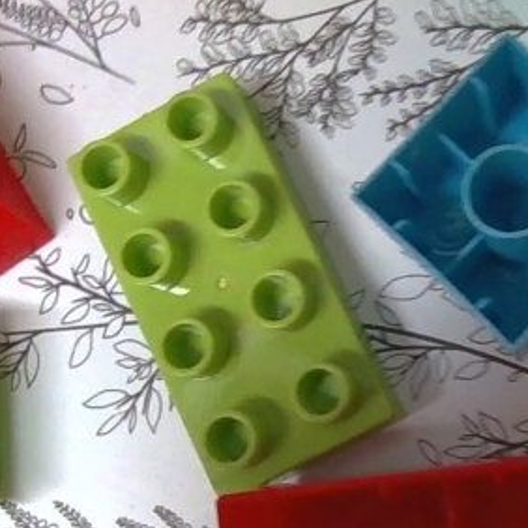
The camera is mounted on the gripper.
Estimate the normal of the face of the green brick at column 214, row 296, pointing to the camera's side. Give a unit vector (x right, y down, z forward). [-0.35, -0.19, -0.92]
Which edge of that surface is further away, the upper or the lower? The upper edge
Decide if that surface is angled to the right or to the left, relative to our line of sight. Left
